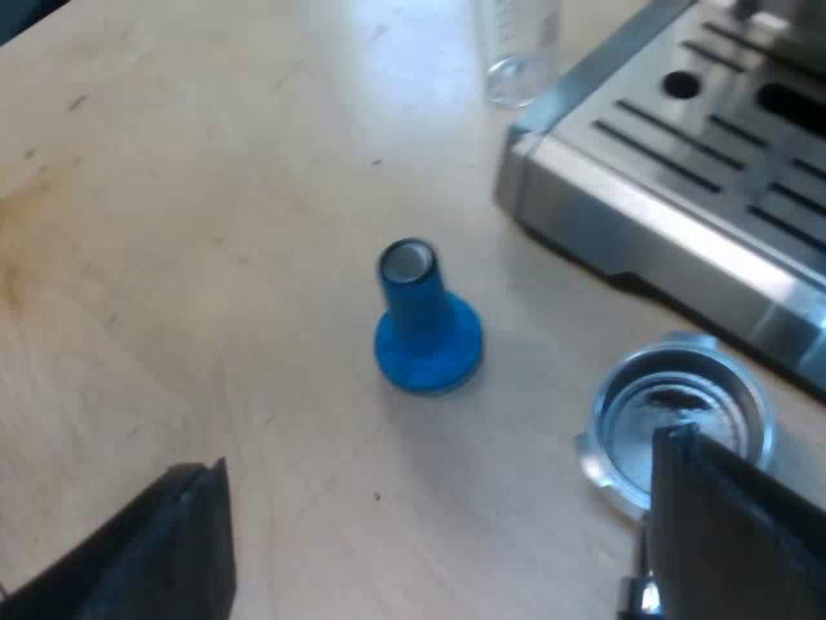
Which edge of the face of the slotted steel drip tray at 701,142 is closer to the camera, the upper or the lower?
The lower edge.

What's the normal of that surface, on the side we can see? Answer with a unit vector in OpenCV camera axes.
[-0.16, -0.53, -0.83]

